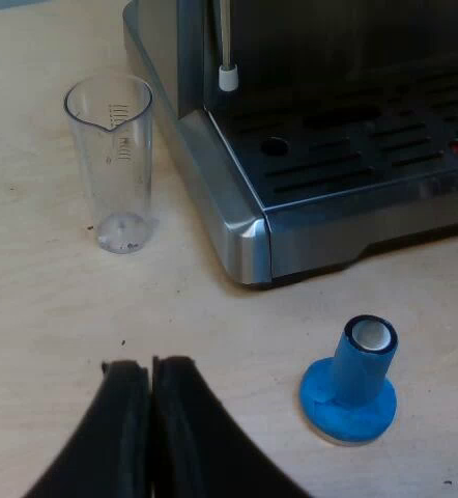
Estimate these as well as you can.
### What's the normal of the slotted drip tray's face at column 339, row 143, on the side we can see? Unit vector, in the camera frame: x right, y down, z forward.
[0.05, -0.67, -0.74]

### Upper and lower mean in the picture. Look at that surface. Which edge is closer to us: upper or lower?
the lower edge

